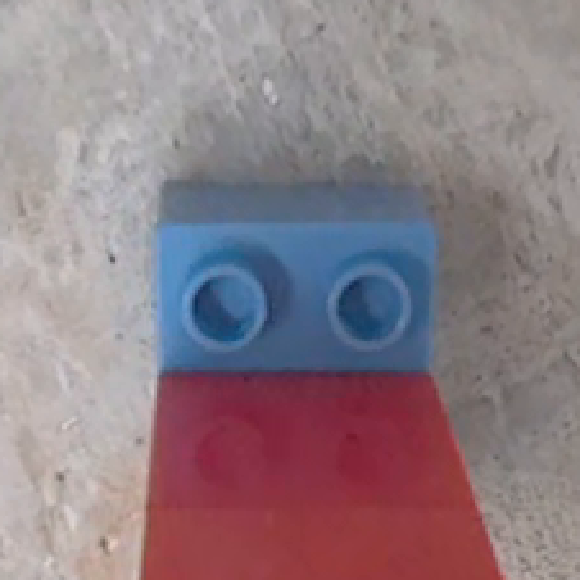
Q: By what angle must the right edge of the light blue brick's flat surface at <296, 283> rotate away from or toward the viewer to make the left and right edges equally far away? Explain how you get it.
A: Normal (right, down, forward): x=0.00, y=0.26, z=-0.97
Result: 0 degrees
